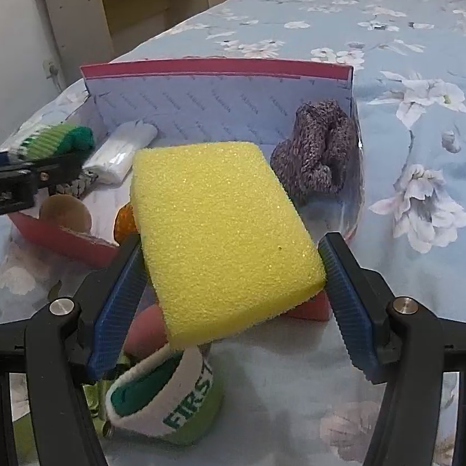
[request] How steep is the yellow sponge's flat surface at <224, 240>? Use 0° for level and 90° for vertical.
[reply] 12°
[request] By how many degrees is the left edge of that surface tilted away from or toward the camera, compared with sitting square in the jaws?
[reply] 3° toward the camera
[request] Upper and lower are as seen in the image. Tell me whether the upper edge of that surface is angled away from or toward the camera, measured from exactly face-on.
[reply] away from the camera
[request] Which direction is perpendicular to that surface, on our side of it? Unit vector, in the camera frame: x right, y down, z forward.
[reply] [0.06, -0.54, -0.84]
